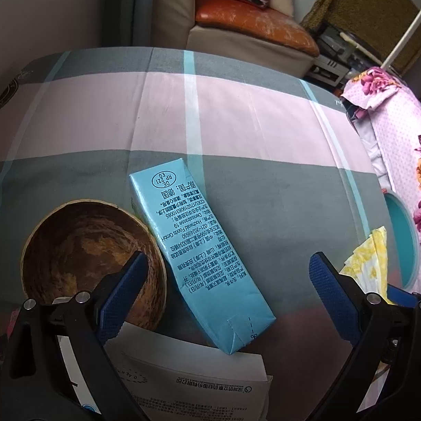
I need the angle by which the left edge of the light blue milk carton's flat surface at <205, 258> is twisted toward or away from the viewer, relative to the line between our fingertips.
Toward by 18°
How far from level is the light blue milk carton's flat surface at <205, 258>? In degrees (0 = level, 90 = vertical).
2°
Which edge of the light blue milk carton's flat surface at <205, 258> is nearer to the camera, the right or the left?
Left
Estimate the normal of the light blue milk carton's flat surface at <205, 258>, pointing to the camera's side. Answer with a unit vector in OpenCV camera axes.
x=0.25, y=-0.31, z=-0.92
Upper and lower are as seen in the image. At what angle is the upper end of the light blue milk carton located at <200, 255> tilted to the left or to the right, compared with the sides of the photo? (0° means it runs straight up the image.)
Left by 26°
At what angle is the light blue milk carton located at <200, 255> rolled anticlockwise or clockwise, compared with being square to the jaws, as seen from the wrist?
Anticlockwise by 30°
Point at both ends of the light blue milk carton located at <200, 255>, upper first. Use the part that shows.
<159, 161> and <249, 345>
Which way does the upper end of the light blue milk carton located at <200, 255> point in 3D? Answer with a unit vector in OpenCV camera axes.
x=-0.43, y=-0.89, z=0.18
